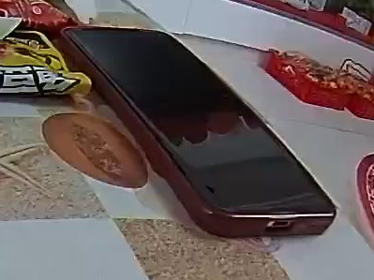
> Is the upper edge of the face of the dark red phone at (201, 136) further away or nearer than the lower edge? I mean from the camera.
Further away
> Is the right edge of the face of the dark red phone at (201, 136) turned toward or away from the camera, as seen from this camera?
Away
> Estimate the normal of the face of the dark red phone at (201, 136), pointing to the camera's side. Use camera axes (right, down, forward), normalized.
x=0.32, y=-0.82, z=-0.48
